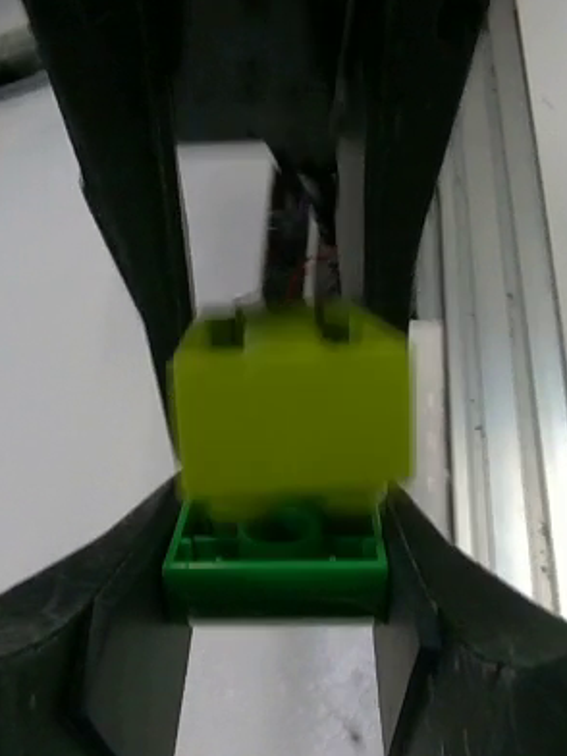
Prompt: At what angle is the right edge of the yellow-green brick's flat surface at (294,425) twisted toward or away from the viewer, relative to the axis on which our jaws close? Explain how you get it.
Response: Normal (right, down, forward): x=0.00, y=0.25, z=-0.97
Line between the fingertips: x=1.00, y=0.00, z=-0.05
Result: Away by 3 deg

